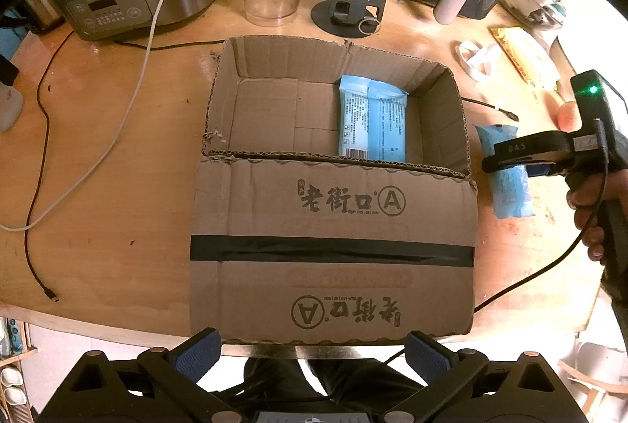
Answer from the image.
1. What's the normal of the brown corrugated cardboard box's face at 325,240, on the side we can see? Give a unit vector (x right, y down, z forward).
x=0.14, y=-0.18, z=-0.97
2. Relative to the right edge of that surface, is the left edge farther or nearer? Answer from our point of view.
Nearer
